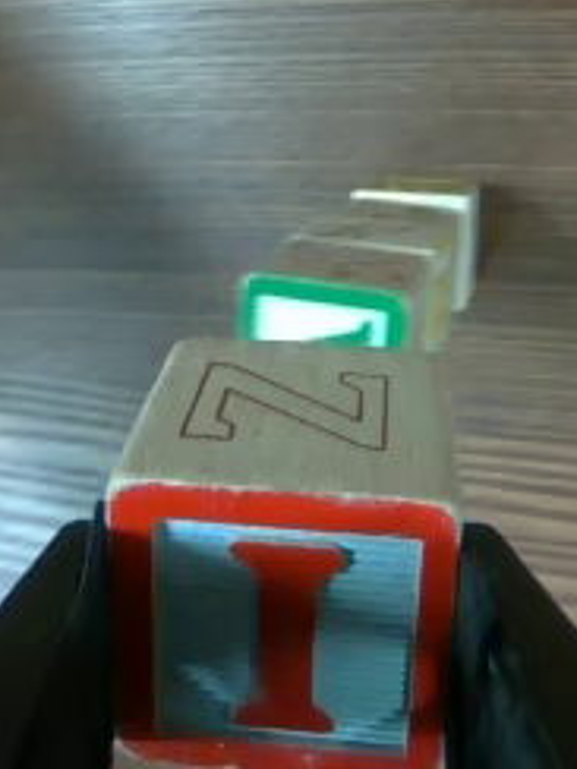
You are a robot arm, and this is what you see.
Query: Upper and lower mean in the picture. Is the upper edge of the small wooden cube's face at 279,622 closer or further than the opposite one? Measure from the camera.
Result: closer
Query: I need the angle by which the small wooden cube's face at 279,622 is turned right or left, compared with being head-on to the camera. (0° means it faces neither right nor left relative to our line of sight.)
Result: left by 6°
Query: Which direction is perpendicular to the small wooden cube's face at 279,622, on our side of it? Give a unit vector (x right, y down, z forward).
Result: x=-0.09, y=0.37, z=-0.93
